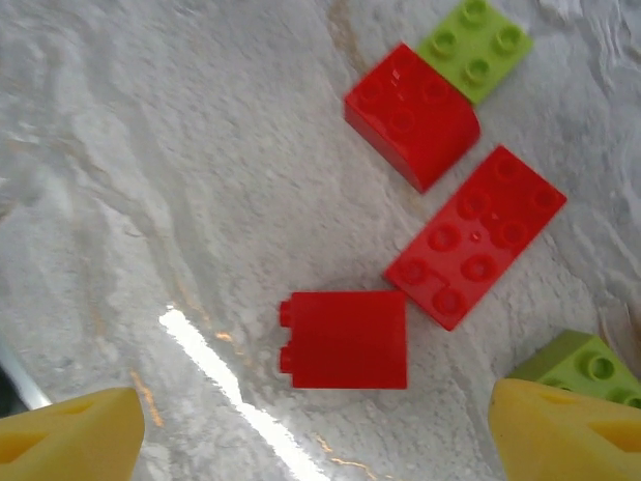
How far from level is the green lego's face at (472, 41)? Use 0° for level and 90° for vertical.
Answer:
1 degree.
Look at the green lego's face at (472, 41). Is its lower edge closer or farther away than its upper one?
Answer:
Closer.
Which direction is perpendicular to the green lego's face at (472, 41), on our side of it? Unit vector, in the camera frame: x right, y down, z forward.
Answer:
x=-0.08, y=-0.09, z=-0.99
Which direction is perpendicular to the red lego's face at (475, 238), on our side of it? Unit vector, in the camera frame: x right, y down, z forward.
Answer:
x=-0.09, y=-0.09, z=-0.99
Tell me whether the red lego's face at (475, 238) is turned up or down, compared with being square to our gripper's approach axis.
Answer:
Up.
